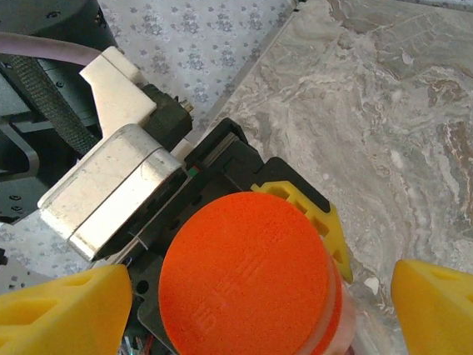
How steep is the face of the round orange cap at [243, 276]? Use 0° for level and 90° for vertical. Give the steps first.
Normal (right, down, forward): [-0.29, -0.43, -0.85]
Up: [-0.65, -0.36, -0.67]
Result: 23 deg
